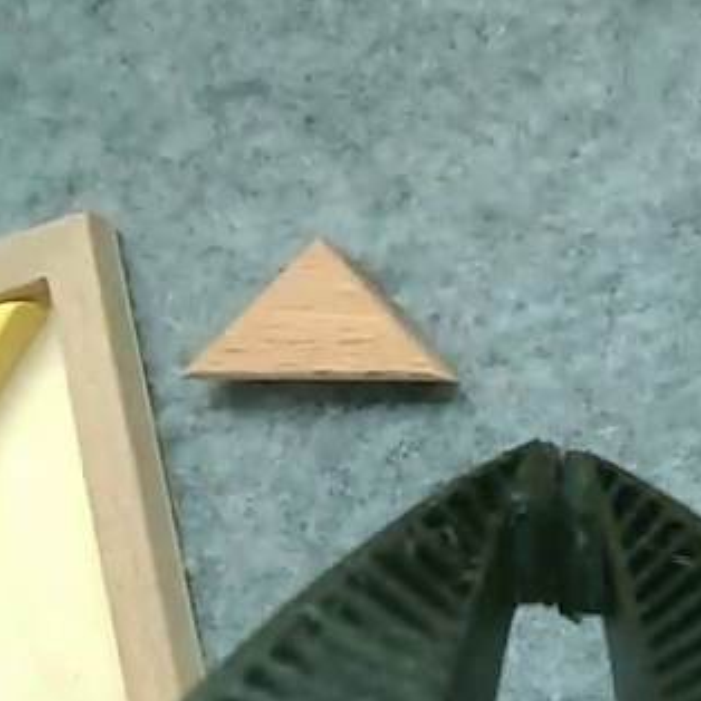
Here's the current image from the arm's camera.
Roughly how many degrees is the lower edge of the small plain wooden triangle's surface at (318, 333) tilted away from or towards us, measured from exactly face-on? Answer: towards by 7 degrees
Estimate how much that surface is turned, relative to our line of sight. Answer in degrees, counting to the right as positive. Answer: -22
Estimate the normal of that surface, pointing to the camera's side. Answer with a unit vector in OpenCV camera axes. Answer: (-0.35, -0.10, -0.93)
